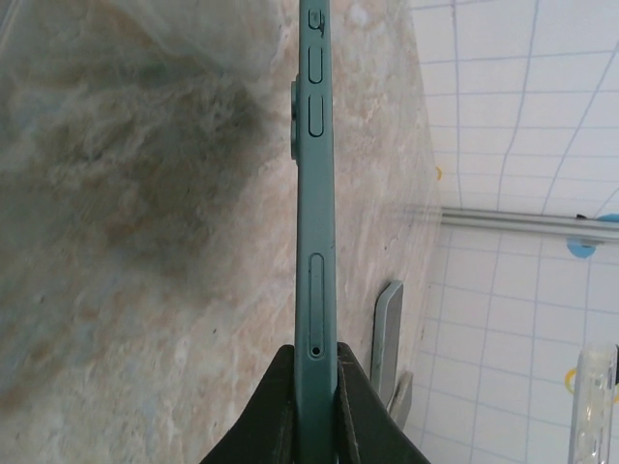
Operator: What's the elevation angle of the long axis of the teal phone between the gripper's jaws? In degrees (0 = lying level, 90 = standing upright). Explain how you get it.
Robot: Ends: upper 312,0; lower 316,463
Axis, lower to upper (right, down, forward): [0.00, -0.96, 0.29]
Up: [0.90, 0.11, -0.43]
Result: 13 degrees
